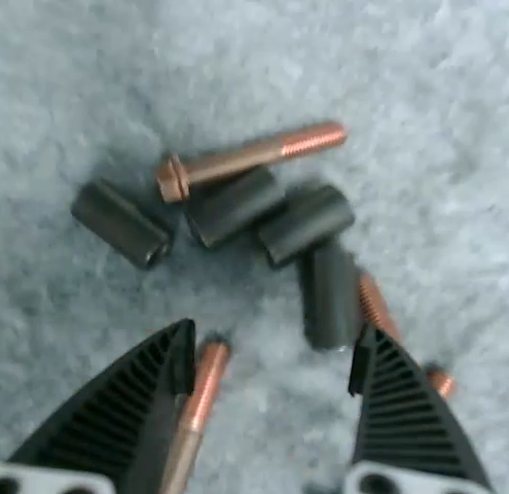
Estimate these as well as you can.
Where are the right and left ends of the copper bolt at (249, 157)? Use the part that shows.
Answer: (345, 130) and (157, 182)
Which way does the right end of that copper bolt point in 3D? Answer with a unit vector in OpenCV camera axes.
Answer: [0.92, -0.29, 0.25]
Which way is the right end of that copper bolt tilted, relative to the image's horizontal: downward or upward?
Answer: up
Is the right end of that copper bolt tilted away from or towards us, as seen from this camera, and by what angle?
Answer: 18° away
